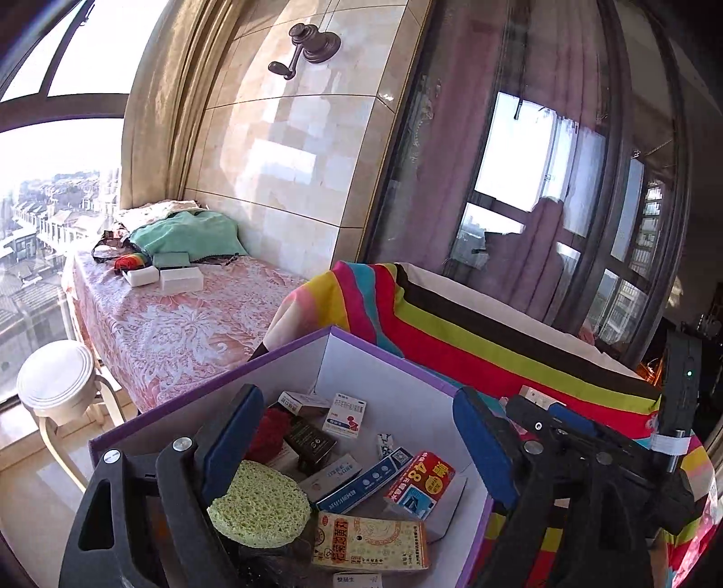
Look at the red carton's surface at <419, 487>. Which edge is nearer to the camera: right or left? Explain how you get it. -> Normal (right, down, forward): (0.21, -0.48, -0.85)
Result: The left edge.
